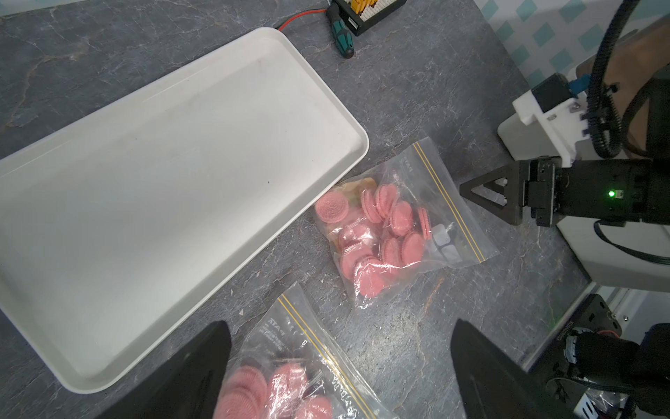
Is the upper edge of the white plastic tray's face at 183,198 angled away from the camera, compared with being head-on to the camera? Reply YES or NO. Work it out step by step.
Normal (right, down, forward): (0.24, -0.21, -0.95)
Result: YES

